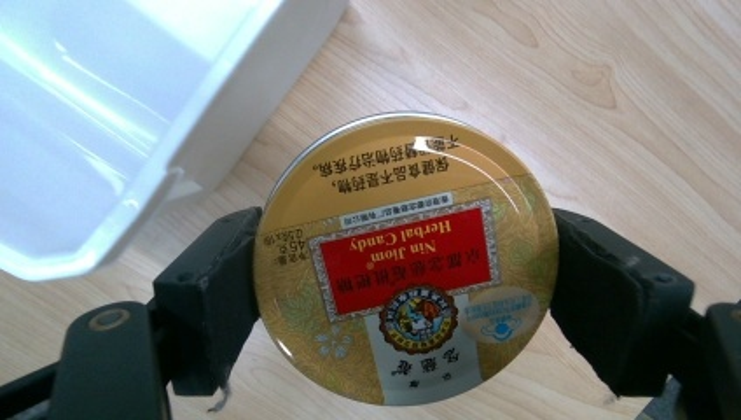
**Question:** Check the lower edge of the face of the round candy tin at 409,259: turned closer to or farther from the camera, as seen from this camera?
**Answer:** Farther from the camera

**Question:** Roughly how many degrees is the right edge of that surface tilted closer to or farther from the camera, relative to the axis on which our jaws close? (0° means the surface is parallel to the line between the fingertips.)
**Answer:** Farther from the camera by 3 degrees

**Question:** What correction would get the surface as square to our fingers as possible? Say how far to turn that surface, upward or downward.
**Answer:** Turn it downward by 7 degrees

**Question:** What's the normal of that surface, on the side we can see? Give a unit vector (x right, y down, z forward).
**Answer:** x=0.05, y=0.18, z=-0.98

